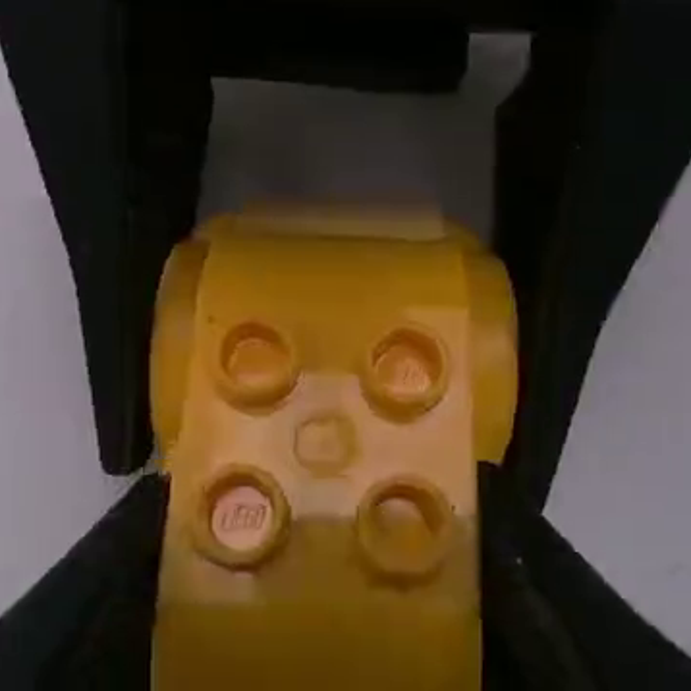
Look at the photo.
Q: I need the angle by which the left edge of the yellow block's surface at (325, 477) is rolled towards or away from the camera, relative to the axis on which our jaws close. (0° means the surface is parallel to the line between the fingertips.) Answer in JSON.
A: {"direction": "none", "degrees": 0}
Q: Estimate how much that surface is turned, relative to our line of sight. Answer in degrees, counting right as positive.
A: 0
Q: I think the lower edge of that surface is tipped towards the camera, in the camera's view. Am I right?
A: yes
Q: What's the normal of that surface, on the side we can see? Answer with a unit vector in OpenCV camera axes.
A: x=0.03, y=-0.31, z=-0.95
